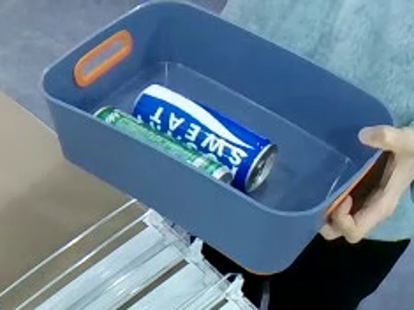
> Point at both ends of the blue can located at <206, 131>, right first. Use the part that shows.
<272, 169> and <139, 96>
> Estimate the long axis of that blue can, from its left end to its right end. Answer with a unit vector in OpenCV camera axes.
x=0.82, y=0.48, z=-0.31
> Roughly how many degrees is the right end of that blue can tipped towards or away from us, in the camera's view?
19° towards us
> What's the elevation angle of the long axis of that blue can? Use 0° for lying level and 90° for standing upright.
1°
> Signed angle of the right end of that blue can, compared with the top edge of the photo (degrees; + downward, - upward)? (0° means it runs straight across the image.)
29
